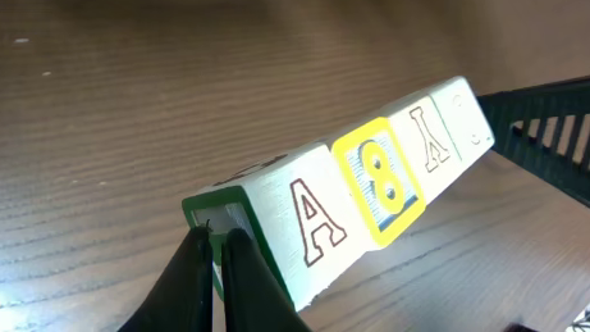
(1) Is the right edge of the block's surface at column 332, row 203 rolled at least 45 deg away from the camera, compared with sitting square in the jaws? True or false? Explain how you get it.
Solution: Normal (right, down, forward): x=0.68, y=-0.15, z=-0.71
Line between the fingertips: x=0.98, y=0.00, z=0.18
Result: false
